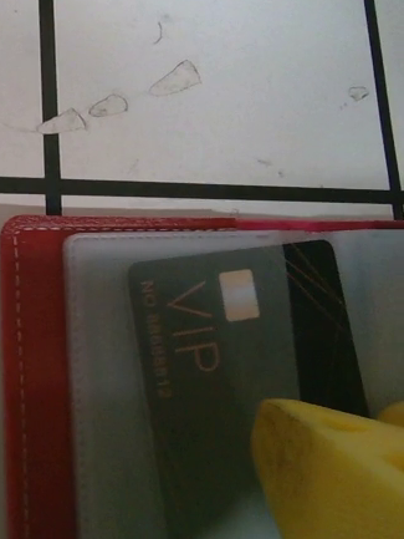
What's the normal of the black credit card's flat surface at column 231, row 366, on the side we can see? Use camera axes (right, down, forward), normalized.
[0.53, -0.09, -0.85]
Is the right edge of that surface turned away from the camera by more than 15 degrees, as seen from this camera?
yep
